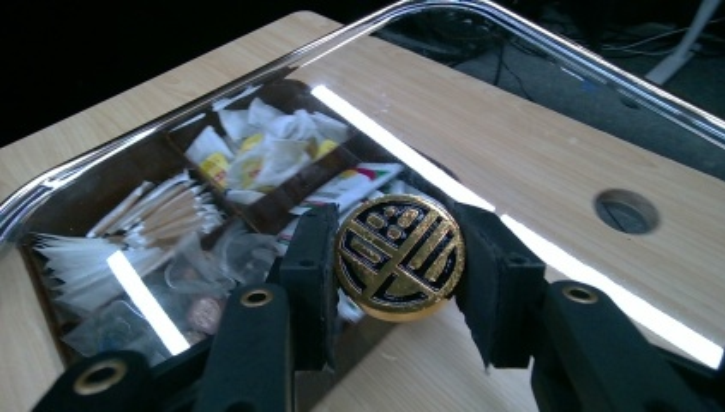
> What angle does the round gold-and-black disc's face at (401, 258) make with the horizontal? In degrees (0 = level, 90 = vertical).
10°.
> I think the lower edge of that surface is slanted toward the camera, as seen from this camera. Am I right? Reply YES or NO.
YES
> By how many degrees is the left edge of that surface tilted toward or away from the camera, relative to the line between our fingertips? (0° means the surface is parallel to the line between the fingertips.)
5° away.
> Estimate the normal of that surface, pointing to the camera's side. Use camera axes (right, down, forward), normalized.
[-0.08, -0.49, -0.87]
